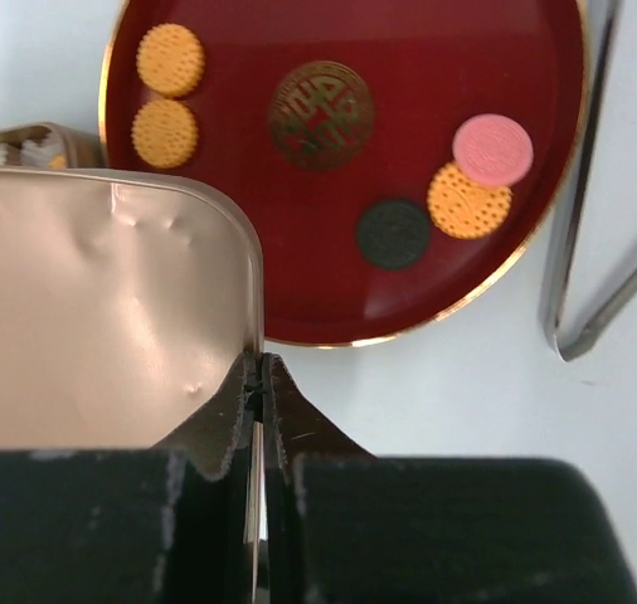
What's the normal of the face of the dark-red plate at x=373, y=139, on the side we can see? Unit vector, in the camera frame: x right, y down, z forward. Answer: (-0.19, 0.13, -0.97)
